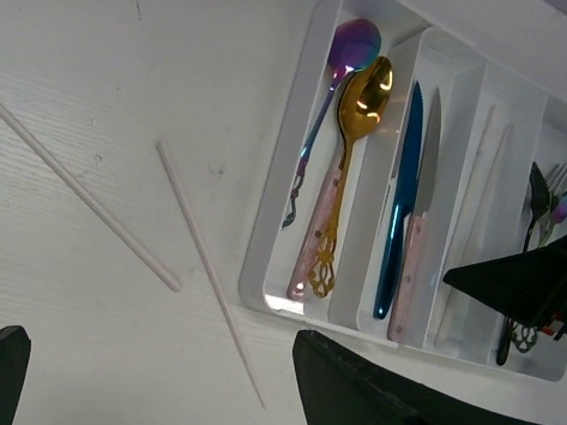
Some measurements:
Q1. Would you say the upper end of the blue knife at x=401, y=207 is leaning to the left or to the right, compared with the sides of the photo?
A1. Right.

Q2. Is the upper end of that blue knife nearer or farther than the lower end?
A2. Farther.

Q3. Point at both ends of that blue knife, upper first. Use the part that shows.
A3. x=423, y=83 and x=381, y=319

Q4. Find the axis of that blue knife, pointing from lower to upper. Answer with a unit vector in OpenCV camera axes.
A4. [0.17, -0.96, 0.21]

